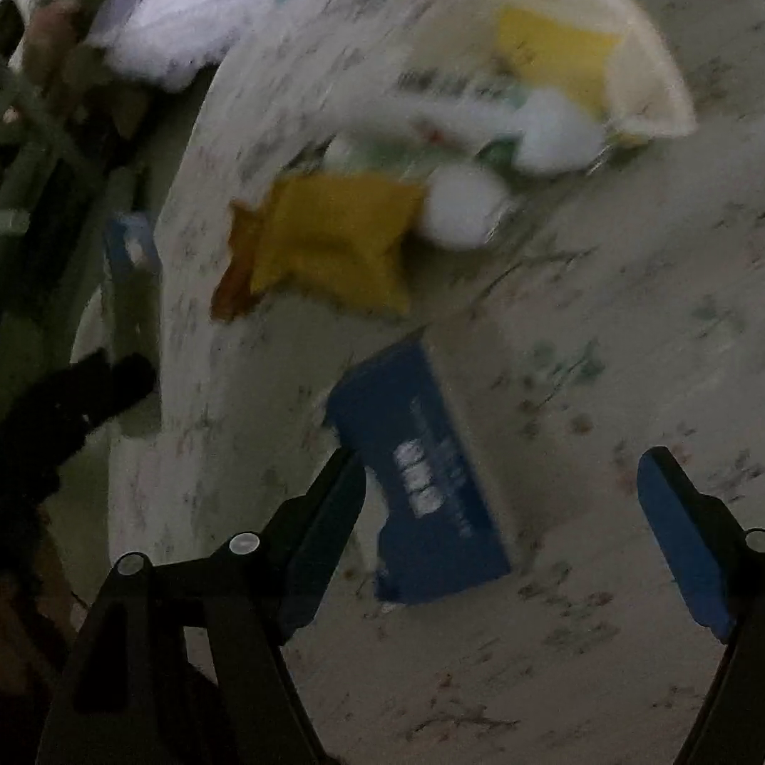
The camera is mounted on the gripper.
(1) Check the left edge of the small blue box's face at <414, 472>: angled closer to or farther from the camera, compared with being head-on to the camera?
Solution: farther from the camera
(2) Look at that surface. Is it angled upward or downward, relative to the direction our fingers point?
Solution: upward
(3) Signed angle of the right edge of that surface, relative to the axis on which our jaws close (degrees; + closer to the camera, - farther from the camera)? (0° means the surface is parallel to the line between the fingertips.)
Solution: 17
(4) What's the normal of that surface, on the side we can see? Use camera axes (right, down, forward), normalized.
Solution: [-0.54, -0.15, -0.83]
